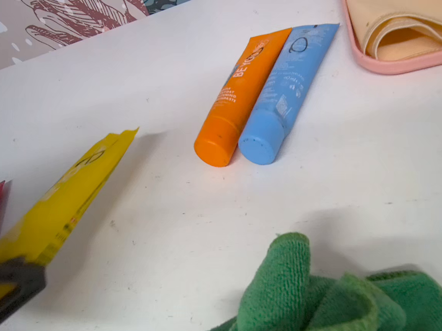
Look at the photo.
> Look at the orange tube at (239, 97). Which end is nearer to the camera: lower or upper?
Lower
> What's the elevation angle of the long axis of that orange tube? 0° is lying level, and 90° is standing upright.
9°
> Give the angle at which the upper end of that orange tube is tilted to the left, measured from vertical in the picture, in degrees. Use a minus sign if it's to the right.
-26
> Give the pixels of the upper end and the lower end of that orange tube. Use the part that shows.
(278, 17) and (207, 163)
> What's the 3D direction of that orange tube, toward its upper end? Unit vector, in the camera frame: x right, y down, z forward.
x=0.40, y=-0.77, z=0.49
